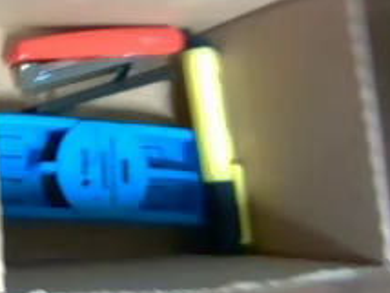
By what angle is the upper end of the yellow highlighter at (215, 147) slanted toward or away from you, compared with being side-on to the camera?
6 deg away from me

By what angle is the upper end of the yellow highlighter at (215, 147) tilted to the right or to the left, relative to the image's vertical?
11 deg to the left

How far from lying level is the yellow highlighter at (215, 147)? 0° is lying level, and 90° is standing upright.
5 deg

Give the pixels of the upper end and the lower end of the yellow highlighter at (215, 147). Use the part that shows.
(195, 46) and (236, 251)

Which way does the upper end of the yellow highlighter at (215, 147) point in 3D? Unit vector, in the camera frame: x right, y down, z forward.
(-0.16, -0.98, 0.10)

